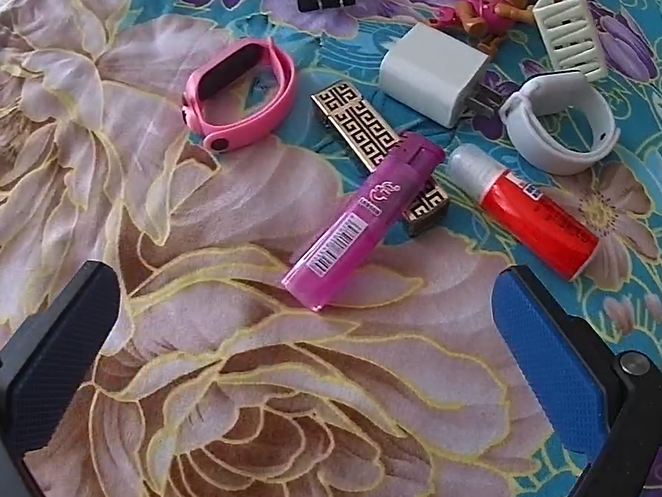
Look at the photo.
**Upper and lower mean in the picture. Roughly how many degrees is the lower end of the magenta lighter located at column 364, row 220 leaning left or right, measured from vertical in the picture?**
39° left.

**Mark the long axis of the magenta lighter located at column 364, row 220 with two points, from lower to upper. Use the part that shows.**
column 297, row 300 and column 428, row 138

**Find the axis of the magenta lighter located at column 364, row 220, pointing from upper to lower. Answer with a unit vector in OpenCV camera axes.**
[-0.64, 0.77, -0.04]

